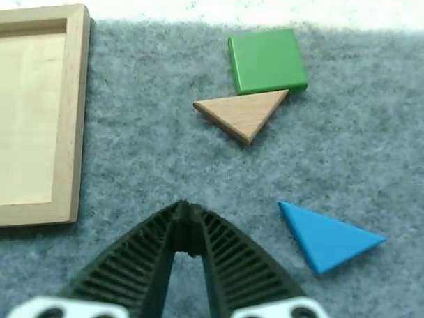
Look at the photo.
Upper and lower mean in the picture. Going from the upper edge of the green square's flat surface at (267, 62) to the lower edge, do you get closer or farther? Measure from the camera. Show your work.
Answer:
Normal (right, down, forward): x=-0.03, y=-0.27, z=-0.96
Result: Closer.
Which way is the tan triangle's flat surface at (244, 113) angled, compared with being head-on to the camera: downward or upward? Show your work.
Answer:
Normal (right, down, forward): x=0.00, y=-0.27, z=-0.96
Result: Upward.
